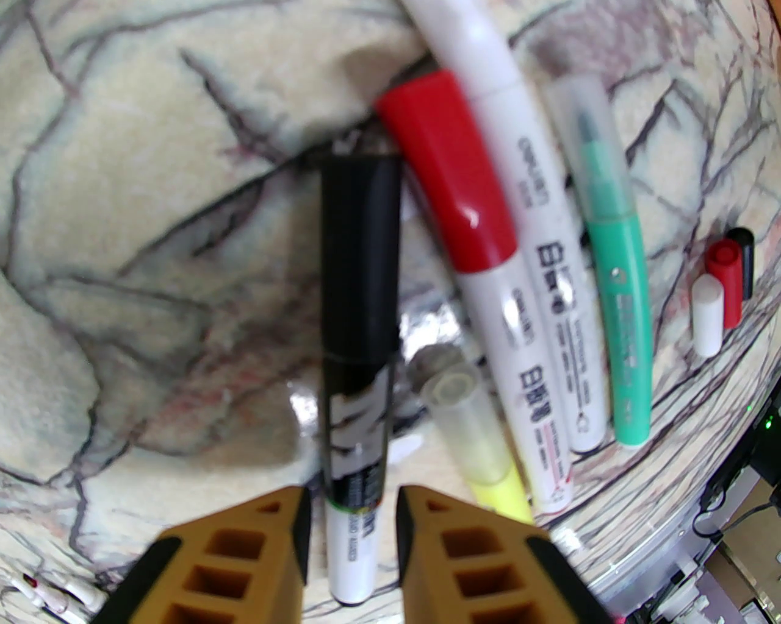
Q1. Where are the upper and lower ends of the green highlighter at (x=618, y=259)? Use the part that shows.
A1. (x=566, y=77) and (x=629, y=448)

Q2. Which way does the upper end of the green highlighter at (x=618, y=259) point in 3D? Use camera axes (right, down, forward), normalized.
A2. [-0.41, -0.81, -0.43]

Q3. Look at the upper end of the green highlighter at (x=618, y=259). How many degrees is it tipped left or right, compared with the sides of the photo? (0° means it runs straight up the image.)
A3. 10 deg left.

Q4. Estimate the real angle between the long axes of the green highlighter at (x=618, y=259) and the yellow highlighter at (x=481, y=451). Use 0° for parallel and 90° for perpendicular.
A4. 5 deg.

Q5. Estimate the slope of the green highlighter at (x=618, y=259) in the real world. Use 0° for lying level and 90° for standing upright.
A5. 1 deg.

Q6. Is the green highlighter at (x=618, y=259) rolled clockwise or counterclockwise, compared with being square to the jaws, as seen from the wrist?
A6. Counterclockwise.

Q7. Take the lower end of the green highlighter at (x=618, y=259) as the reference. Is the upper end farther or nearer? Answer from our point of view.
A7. Nearer.

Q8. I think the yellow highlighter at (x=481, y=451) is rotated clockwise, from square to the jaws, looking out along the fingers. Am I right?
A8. No.

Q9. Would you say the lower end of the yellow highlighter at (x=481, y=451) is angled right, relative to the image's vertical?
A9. Yes.

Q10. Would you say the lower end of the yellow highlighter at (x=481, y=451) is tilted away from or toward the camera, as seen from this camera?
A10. Away from the camera.

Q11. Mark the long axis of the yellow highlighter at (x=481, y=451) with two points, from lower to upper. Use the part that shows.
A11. (x=521, y=529) and (x=439, y=372)

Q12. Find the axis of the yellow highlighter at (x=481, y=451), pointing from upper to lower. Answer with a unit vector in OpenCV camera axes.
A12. [0.47, 0.80, 0.36]

